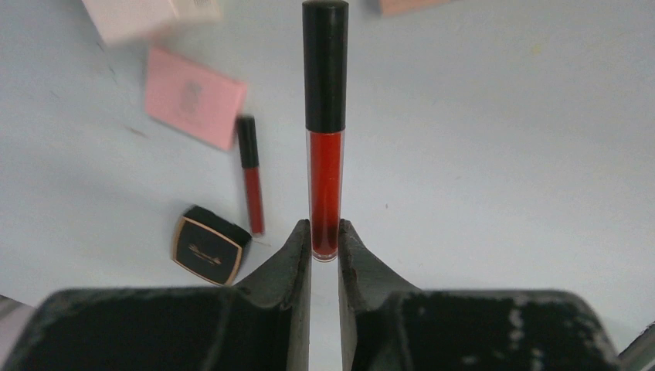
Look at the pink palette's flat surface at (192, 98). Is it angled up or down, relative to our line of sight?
Down
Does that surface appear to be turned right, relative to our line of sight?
No
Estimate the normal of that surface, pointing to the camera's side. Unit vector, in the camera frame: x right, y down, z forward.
[-0.22, 0.43, -0.87]
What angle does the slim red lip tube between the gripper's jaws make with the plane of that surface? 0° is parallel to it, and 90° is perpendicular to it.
8°
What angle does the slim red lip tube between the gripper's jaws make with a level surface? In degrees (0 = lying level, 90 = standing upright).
8°
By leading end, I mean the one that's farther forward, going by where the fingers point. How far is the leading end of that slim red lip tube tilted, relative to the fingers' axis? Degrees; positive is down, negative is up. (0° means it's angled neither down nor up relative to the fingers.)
-75
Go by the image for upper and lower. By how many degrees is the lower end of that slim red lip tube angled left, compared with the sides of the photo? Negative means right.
0
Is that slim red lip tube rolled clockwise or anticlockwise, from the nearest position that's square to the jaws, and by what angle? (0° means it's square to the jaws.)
Clockwise by 1°
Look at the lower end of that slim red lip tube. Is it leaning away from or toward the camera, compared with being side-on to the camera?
Away
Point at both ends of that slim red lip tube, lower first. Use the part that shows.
(325, 261) and (324, 0)
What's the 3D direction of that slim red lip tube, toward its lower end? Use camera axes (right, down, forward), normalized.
[0.00, 0.82, 0.58]
